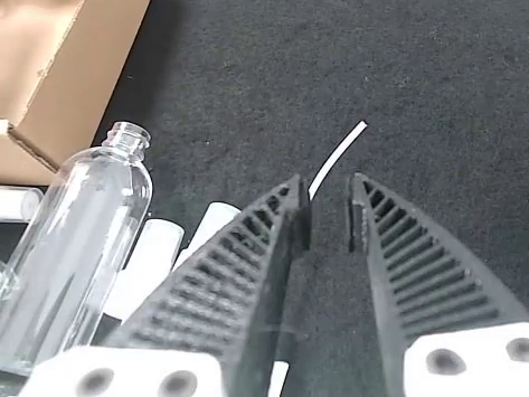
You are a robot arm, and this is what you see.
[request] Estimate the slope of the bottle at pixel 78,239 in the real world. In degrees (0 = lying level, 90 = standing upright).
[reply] 1°.
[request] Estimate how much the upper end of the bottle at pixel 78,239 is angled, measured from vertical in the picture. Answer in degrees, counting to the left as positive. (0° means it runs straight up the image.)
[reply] -22
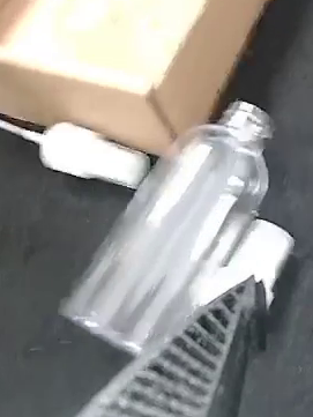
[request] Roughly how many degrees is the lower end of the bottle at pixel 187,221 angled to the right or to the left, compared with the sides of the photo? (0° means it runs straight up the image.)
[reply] 33° to the left.
